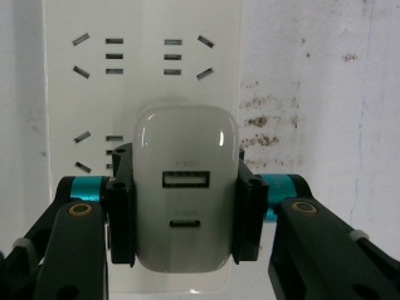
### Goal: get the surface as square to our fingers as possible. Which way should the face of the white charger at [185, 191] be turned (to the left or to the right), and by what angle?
Turn it 1° to the right

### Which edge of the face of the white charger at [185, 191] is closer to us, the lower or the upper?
The upper edge

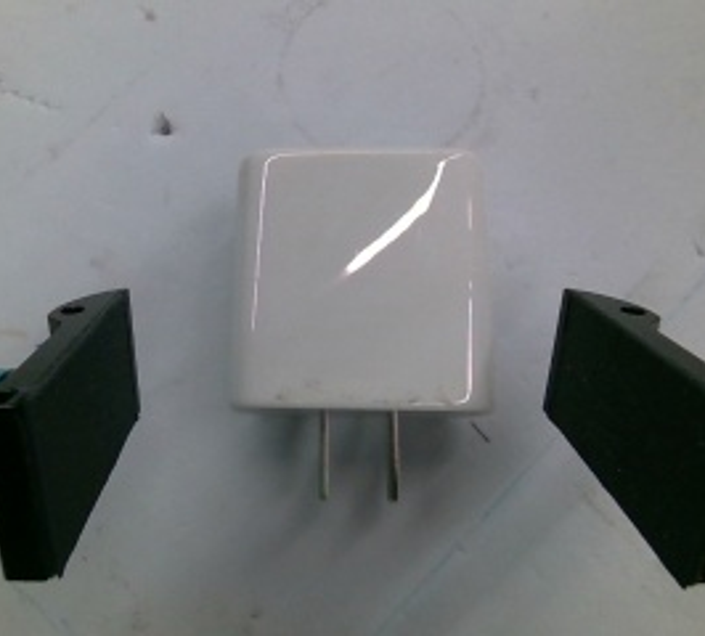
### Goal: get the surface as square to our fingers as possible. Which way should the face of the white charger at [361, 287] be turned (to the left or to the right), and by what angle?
Turn it 5° to the right

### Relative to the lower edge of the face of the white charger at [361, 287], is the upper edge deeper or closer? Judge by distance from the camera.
Deeper

